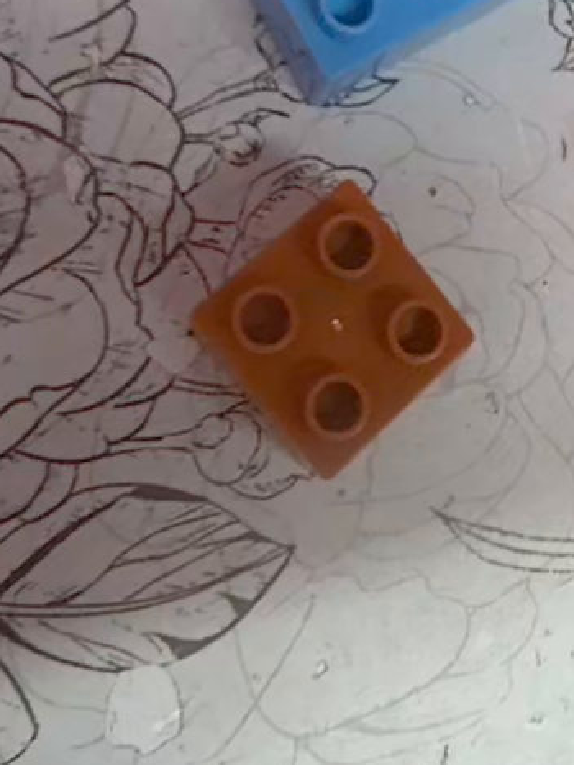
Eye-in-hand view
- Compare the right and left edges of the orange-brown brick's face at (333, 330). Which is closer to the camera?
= the left edge
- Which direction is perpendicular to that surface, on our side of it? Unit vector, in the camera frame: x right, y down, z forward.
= x=0.12, y=0.00, z=-0.99
